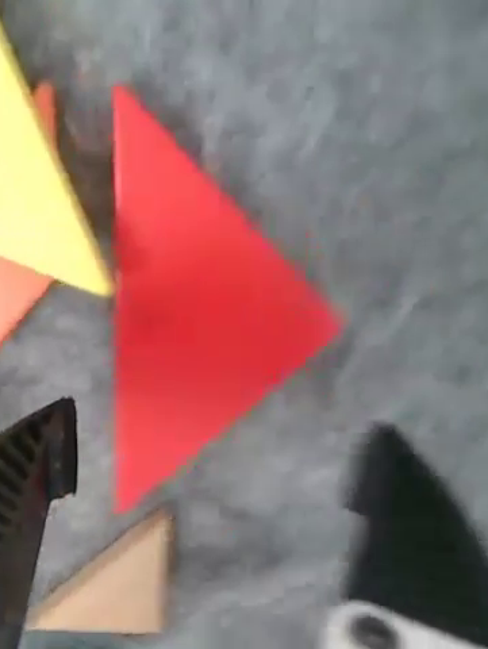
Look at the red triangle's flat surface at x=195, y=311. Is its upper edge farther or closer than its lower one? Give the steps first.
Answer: Normal (right, down, forward): [0.23, 0.33, -0.92]
Result: closer
